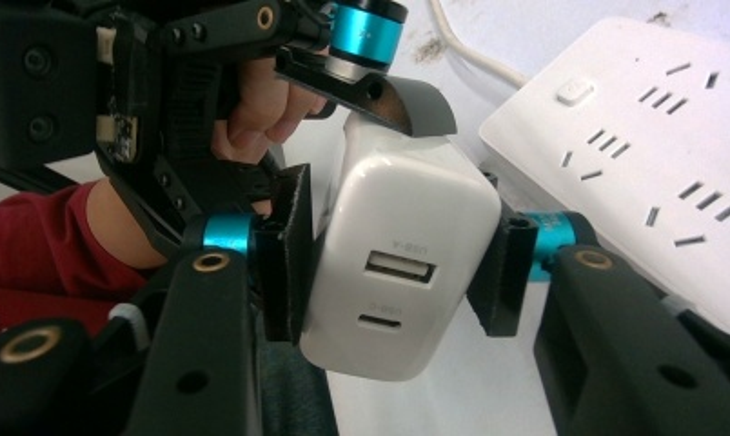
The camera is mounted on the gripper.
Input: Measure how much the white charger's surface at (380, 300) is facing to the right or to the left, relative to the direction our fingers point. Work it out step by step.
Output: Normal (right, down, forward): (-0.05, 0.43, -0.90)
Fingers: (-0.04, -0.31, 0.95)
Result: 5° to the left
